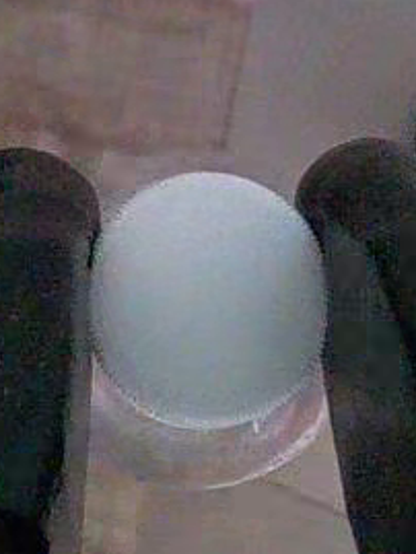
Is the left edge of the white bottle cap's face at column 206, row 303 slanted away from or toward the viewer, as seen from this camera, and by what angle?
4 deg toward
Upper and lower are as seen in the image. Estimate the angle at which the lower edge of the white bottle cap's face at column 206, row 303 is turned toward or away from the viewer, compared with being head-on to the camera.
5 deg toward
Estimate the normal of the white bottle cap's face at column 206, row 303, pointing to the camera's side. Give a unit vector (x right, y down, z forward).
x=0.07, y=-0.12, z=-0.99
